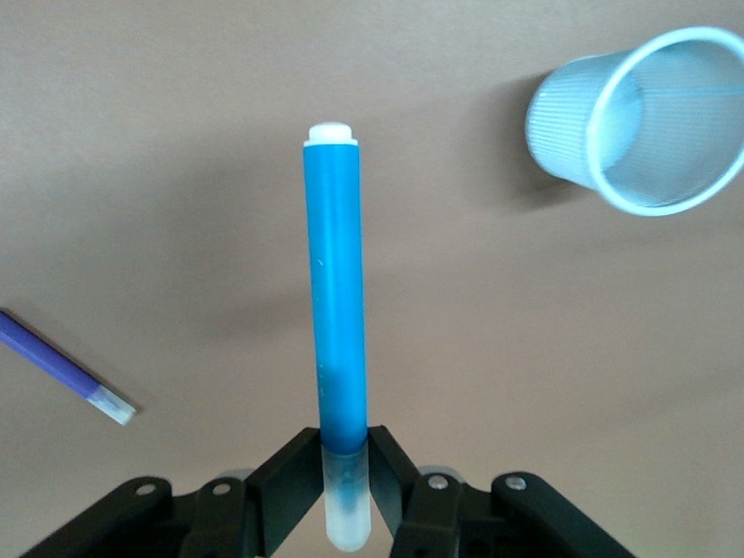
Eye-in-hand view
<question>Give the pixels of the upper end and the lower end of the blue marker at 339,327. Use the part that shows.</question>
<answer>330,122 and 350,551</answer>
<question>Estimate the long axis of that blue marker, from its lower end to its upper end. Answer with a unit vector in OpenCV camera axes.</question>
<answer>[-0.03, -0.98, -0.20]</answer>
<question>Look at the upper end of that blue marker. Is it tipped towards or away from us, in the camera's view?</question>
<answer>towards us</answer>
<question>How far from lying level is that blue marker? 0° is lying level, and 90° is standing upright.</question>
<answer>11°</answer>
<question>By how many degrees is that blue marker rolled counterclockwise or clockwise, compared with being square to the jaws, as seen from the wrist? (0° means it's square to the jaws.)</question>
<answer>counterclockwise by 1°</answer>
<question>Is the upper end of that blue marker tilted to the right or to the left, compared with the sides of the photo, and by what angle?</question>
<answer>to the left by 3°</answer>
